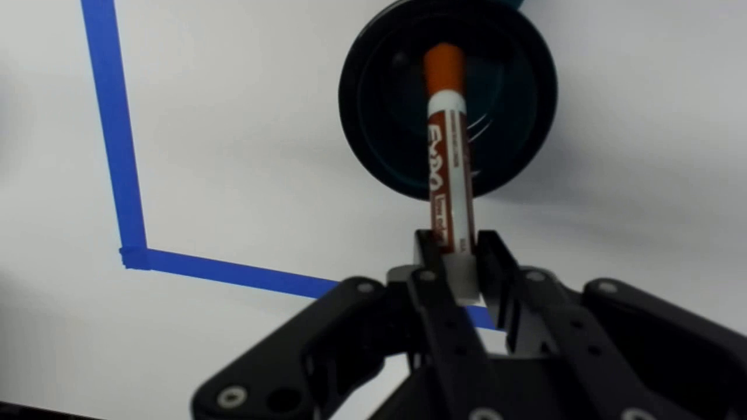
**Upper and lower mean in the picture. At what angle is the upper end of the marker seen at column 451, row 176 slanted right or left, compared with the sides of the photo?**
4 degrees left.

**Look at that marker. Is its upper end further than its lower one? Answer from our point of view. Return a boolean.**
True

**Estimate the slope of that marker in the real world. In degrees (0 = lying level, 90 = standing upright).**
51 degrees.

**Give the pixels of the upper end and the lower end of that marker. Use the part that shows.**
column 441, row 42 and column 461, row 304

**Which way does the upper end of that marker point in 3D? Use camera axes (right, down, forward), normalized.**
x=0.01, y=-0.92, z=0.40

